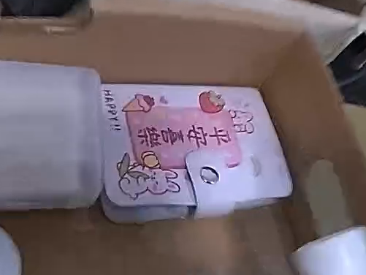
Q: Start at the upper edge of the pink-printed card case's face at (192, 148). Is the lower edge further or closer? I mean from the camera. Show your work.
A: Normal (right, down, forward): [0.38, -0.49, -0.78]
Result: closer
